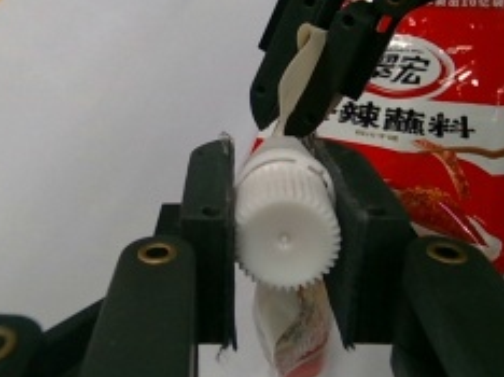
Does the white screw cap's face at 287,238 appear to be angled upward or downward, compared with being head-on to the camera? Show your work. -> Normal (right, down, forward): (0.01, 0.25, -0.97)
Result: downward
